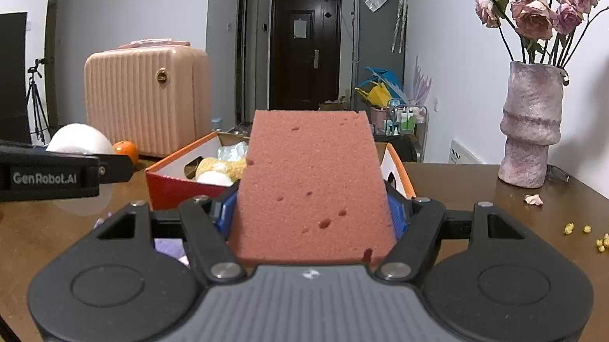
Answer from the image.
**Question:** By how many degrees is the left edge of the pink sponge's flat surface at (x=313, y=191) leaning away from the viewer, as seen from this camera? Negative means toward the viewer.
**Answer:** -2

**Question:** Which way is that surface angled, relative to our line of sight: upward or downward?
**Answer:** Upward.

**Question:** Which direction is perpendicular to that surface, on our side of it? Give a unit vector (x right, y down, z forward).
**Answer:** [0.00, -0.69, -0.73]

